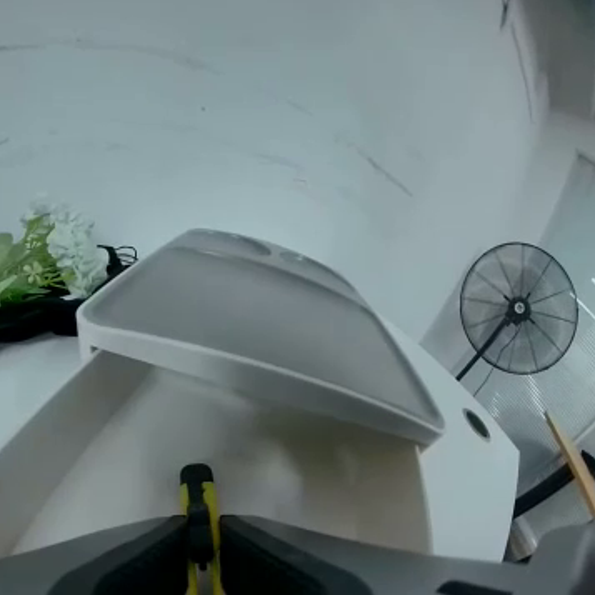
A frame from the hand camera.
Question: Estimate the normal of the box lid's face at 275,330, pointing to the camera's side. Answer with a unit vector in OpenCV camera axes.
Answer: [0.40, -0.86, -0.31]

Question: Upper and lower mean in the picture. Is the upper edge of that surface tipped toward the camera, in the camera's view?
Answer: No.

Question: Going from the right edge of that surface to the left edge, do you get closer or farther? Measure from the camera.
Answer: Closer.

